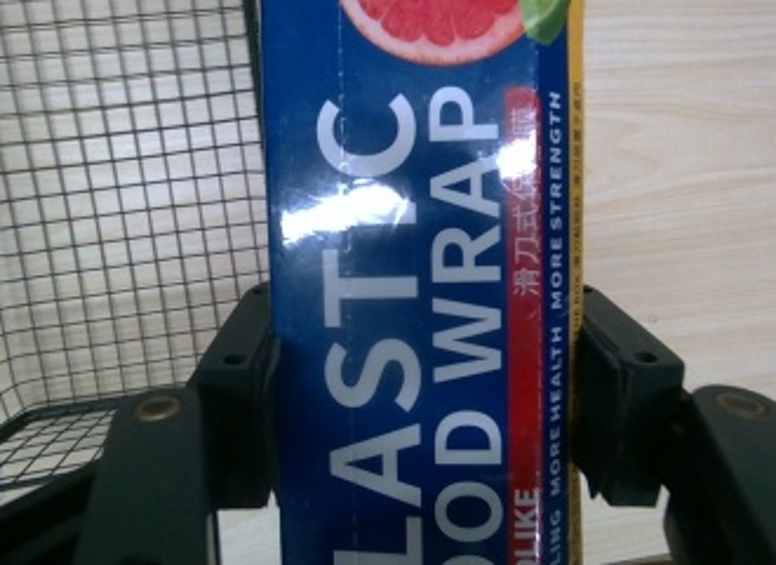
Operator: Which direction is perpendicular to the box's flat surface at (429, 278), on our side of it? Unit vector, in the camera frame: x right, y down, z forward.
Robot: x=-0.03, y=0.07, z=-1.00
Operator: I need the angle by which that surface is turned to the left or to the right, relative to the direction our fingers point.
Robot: 4 deg to the left
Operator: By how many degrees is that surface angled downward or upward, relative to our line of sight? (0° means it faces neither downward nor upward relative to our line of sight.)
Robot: 4 deg downward
